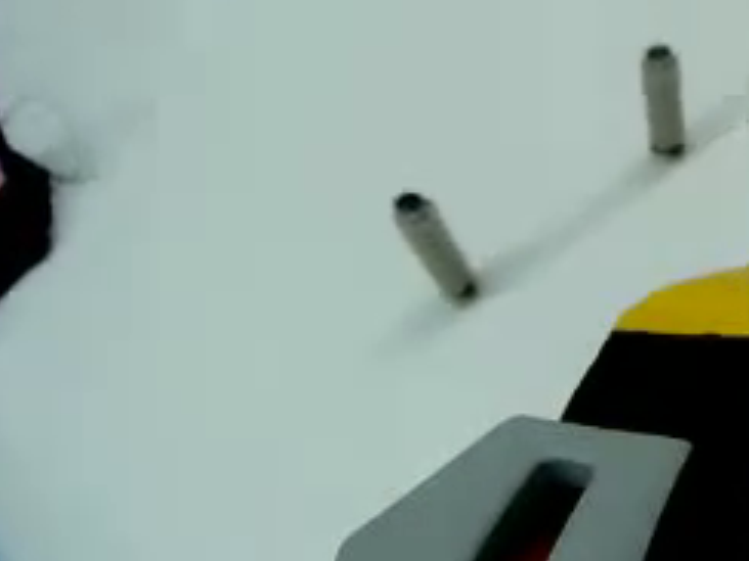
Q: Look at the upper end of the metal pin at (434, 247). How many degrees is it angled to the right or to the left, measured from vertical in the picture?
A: left by 32°
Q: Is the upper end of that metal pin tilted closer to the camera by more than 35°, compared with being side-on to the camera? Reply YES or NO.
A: YES
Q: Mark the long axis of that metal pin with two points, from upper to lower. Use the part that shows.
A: (402, 193) and (469, 299)
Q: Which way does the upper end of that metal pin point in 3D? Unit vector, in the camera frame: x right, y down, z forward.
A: x=-0.41, y=-0.51, z=-0.75
